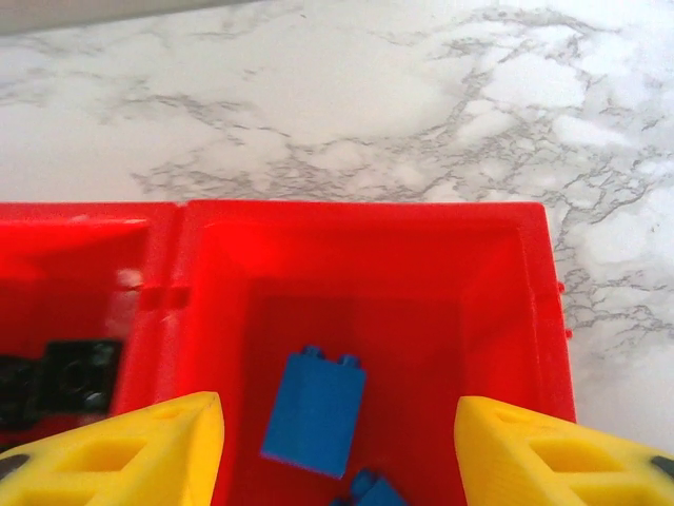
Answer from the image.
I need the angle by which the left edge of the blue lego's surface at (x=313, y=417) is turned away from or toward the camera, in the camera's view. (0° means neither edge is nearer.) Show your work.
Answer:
Normal (right, down, forward): x=-0.05, y=-0.41, z=-0.91
Result: Away from the camera by 6°
